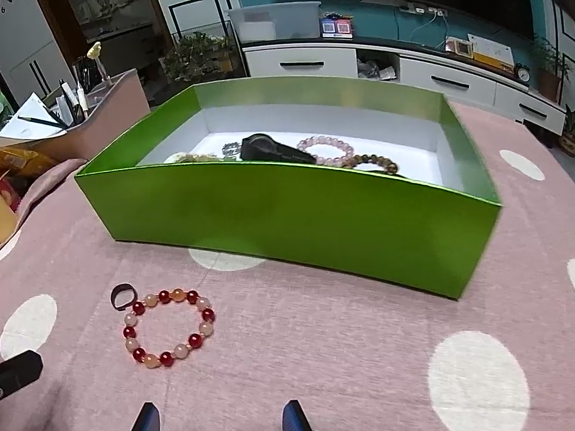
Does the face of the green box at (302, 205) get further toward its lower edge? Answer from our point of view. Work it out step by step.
Normal (right, down, forward): x=-0.27, y=0.63, z=-0.73
Result: yep

